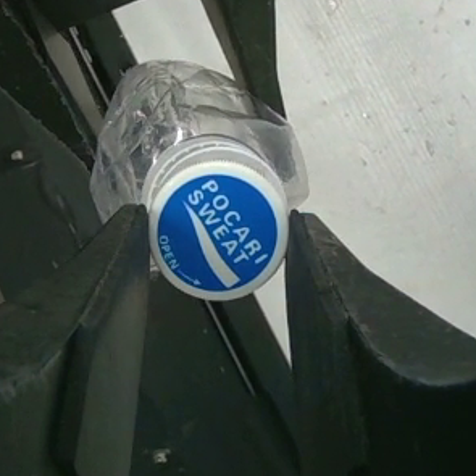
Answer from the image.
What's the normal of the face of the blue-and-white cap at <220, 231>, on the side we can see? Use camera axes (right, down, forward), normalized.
x=0.08, y=0.28, z=-0.96

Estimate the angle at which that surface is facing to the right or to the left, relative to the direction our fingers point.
5 deg to the right

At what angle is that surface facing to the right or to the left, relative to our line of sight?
3 deg to the right

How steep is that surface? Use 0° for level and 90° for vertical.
19 deg

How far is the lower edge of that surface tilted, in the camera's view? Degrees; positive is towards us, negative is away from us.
-16

